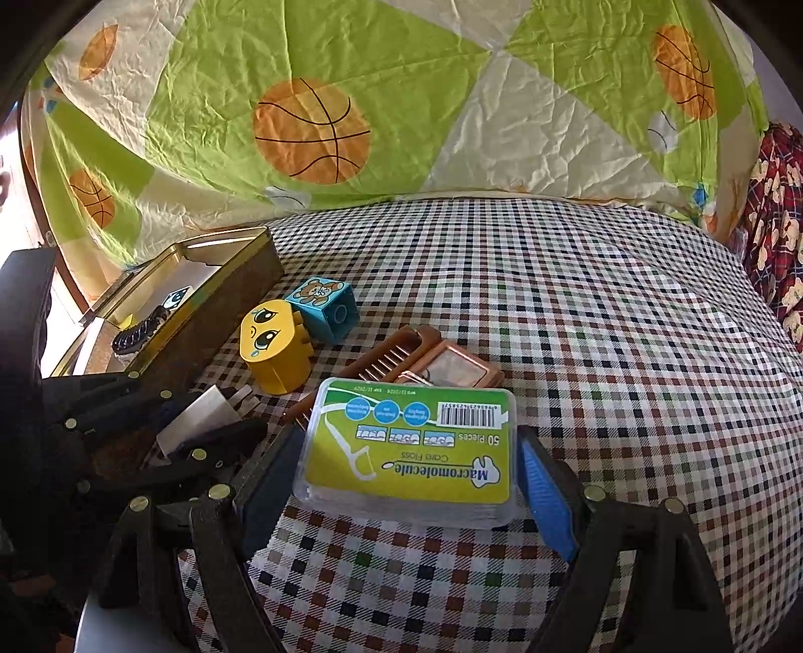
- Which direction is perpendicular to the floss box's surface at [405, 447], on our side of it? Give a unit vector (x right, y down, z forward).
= x=-0.08, y=-0.67, z=-0.74
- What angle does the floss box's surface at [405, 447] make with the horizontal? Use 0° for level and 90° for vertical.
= 8°.
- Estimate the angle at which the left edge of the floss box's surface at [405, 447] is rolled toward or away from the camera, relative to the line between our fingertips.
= Away from the camera by 4°.
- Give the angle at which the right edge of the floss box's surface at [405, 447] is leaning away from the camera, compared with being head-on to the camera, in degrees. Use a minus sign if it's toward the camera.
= -4
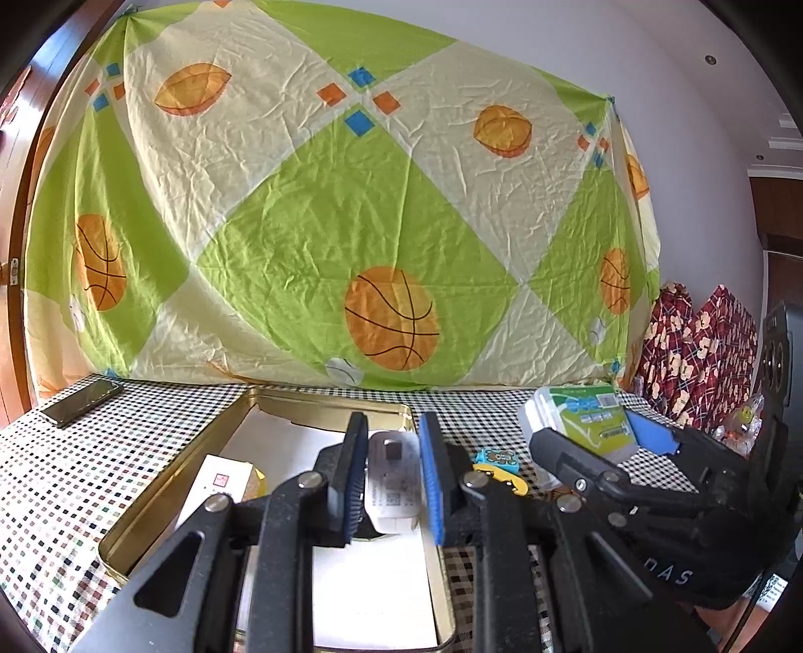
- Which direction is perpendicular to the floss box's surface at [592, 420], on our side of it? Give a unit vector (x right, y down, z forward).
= x=0.32, y=-0.67, z=-0.67
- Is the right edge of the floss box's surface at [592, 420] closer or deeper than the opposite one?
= Deeper.
